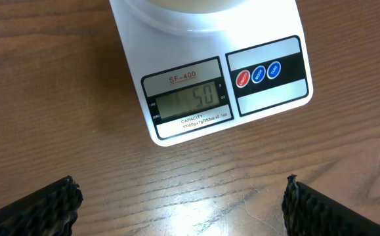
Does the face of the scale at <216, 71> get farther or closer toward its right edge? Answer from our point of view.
farther

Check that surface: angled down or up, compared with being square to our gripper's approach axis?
up

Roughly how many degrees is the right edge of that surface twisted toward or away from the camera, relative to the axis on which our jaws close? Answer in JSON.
{"direction": "away", "degrees": 7}

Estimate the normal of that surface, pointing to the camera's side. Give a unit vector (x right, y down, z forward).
x=0.15, y=0.11, z=-0.98

